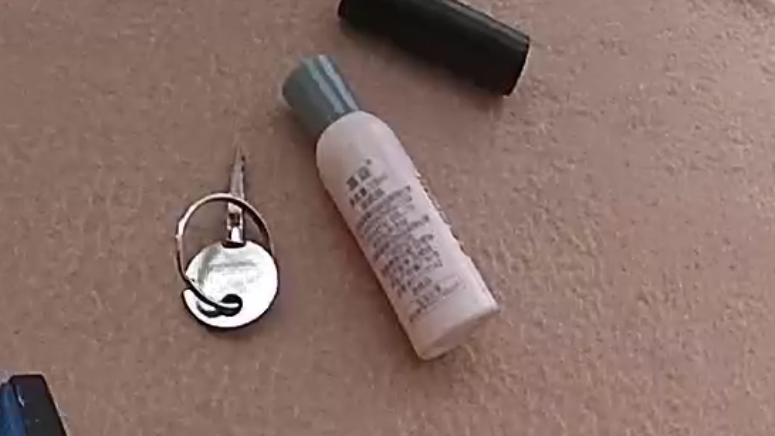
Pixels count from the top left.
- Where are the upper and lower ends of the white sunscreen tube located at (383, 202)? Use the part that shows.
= (300, 63) and (458, 344)
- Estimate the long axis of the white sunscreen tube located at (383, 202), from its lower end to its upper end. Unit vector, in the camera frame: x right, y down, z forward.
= (-0.48, -0.80, 0.36)
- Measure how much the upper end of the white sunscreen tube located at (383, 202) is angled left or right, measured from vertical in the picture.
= Left by 29 degrees
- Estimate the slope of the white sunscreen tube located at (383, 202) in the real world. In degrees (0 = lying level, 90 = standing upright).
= 4 degrees
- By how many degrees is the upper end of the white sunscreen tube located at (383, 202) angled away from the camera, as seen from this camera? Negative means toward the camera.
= 22
